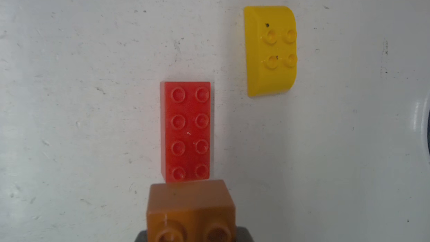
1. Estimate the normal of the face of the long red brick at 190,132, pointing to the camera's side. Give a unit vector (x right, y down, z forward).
x=0.39, y=0.09, z=-0.92
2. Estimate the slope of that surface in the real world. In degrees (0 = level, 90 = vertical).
5 degrees
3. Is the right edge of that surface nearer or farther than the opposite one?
Farther
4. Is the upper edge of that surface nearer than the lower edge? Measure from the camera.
Yes
